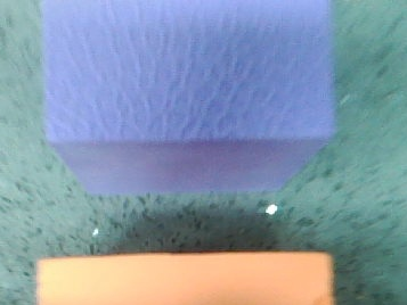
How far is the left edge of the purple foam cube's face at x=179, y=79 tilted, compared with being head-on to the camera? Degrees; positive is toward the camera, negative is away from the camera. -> 0
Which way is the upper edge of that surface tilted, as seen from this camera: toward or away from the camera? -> away
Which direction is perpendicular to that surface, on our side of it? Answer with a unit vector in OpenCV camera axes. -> [0.04, -0.20, -0.98]
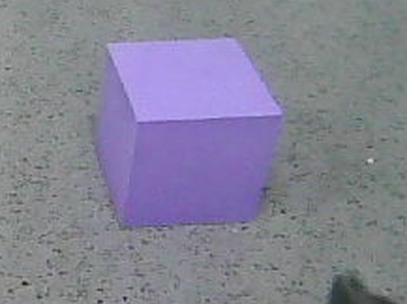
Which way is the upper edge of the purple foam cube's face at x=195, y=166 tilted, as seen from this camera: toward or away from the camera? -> toward
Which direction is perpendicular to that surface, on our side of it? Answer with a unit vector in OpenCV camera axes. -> [0.28, 0.61, -0.74]
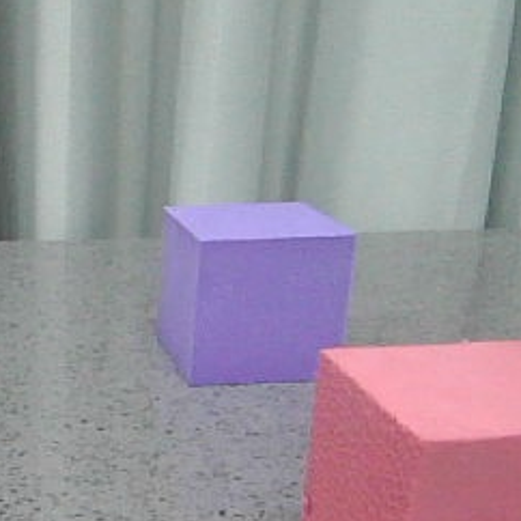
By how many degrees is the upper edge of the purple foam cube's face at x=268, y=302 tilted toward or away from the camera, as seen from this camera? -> toward by 18°
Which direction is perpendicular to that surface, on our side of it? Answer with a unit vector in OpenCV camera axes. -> [0.30, 0.26, -0.92]
